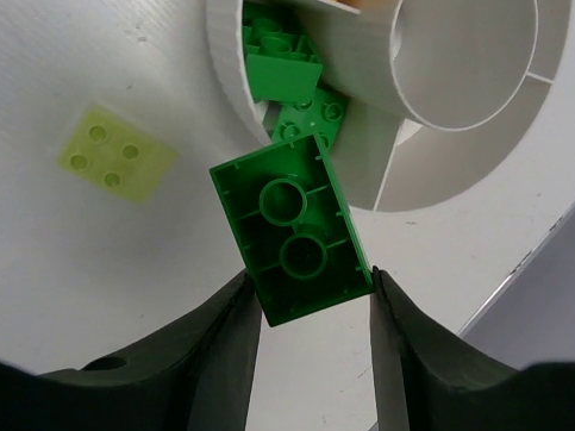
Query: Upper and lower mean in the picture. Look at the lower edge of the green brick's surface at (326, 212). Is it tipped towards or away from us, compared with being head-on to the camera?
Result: away from us
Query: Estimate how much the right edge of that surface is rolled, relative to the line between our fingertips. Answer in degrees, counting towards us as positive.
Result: 0
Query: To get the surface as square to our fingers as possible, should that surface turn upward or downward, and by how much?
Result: turn it downward by 40°
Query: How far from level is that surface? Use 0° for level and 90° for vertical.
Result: 28°
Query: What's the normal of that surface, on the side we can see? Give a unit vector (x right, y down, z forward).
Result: [-0.10, 0.17, -0.98]
